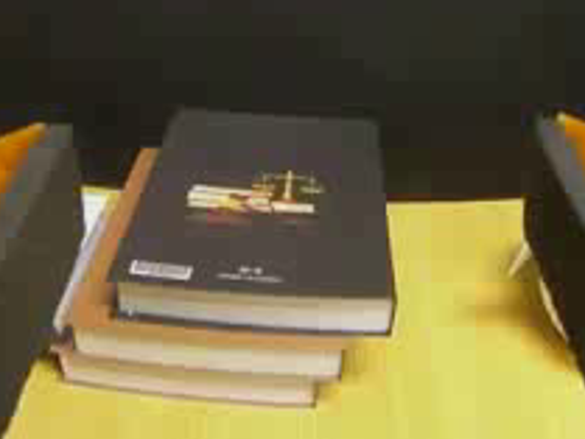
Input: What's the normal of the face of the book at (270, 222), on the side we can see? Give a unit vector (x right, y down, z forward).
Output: x=0.02, y=-0.81, z=-0.58
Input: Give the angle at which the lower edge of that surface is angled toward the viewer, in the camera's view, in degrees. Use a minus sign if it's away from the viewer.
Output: 54
